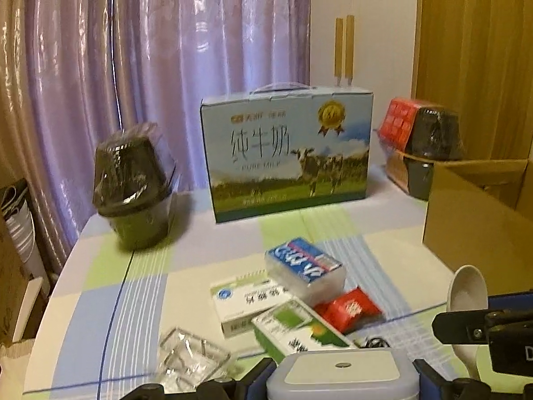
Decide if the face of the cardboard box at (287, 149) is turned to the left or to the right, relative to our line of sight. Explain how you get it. Normal (right, down, forward): [0.18, 0.40, -0.90]
Result: Right
